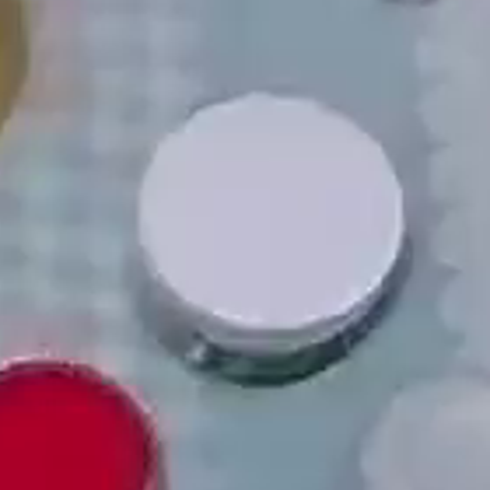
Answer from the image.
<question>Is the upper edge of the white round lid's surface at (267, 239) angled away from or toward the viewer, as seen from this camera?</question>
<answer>Away from the viewer.</answer>
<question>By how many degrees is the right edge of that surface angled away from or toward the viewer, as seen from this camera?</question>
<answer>Away from the viewer by 2°.</answer>
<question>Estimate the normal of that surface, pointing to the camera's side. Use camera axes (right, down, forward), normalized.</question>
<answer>x=0.02, y=-0.35, z=-0.94</answer>
